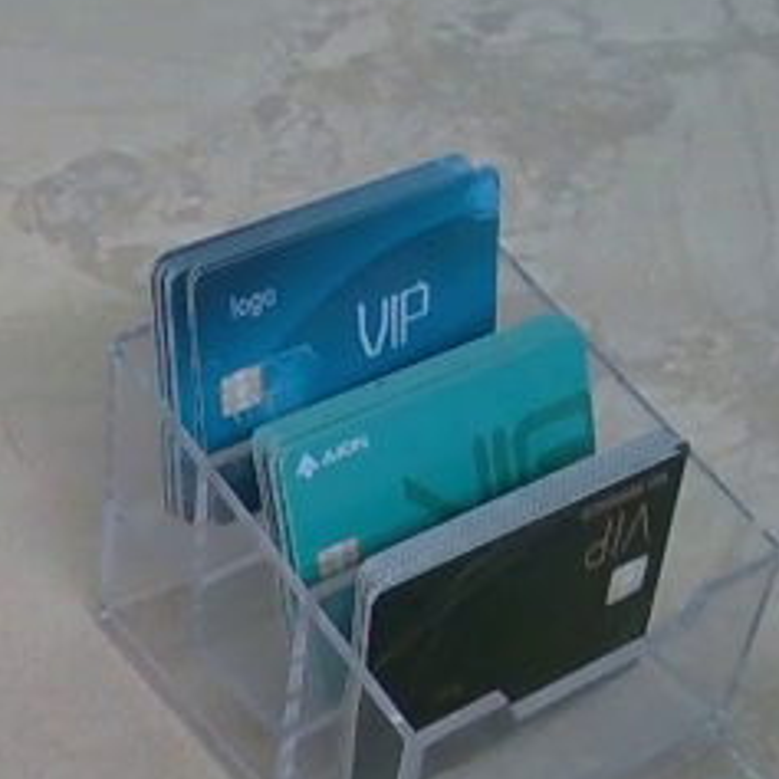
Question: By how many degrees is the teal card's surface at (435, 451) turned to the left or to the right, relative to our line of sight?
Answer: right by 48 degrees

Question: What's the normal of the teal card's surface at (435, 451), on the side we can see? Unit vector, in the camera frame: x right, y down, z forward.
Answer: x=0.72, y=-0.08, z=-0.69

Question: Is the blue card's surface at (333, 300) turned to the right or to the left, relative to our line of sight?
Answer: right

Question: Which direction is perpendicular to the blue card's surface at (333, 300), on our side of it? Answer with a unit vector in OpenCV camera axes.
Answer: x=0.75, y=0.14, z=-0.65

